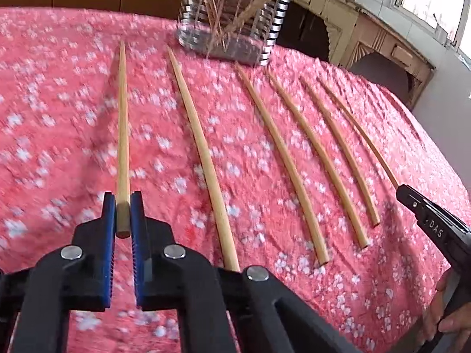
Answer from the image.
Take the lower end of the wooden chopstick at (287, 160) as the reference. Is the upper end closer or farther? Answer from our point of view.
farther

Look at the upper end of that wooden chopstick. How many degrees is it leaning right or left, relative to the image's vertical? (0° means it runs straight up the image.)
left by 24°

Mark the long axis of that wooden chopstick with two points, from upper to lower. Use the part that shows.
(235, 63) and (325, 263)

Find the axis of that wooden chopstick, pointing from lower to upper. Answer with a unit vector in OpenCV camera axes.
(-0.23, -0.77, 0.60)

